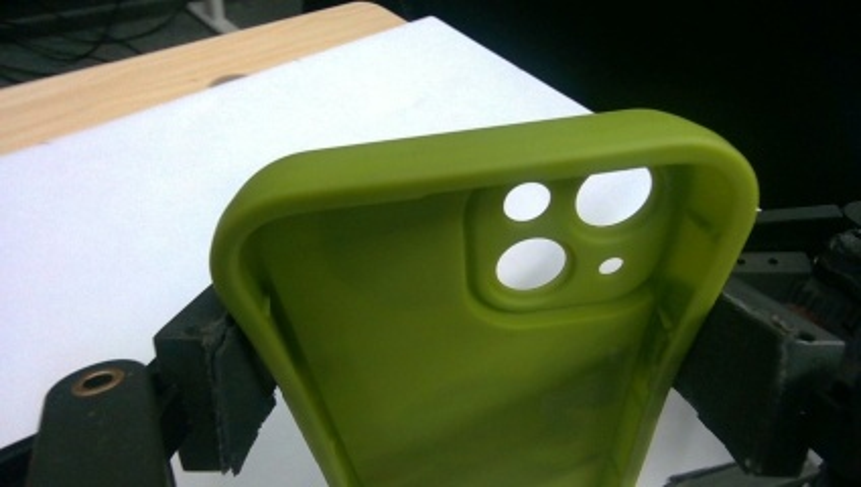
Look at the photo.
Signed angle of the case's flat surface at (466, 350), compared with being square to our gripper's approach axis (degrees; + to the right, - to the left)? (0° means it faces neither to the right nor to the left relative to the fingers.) 6
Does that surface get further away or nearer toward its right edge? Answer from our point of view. further away
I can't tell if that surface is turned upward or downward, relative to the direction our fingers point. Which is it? down
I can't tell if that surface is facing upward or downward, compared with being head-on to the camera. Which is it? down
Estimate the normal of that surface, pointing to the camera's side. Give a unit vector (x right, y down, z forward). x=0.11, y=0.52, z=-0.85
